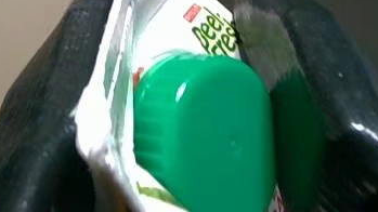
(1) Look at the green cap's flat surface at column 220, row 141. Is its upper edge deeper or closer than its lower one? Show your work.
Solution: Normal (right, down, forward): [0.49, 0.08, -0.87]
Result: Closer
